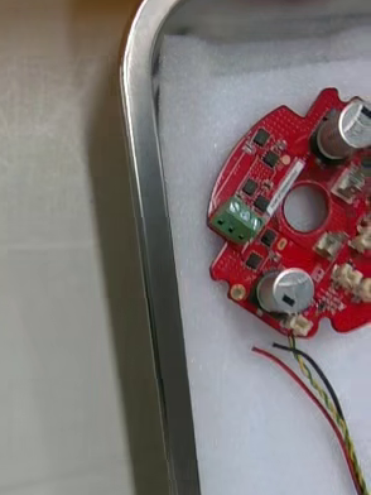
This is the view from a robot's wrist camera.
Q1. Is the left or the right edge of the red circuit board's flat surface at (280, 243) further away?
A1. The right edge

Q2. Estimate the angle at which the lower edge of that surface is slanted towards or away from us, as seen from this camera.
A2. Towards us by 4°

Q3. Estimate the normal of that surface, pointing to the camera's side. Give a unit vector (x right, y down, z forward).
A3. [0.38, -0.07, -0.92]

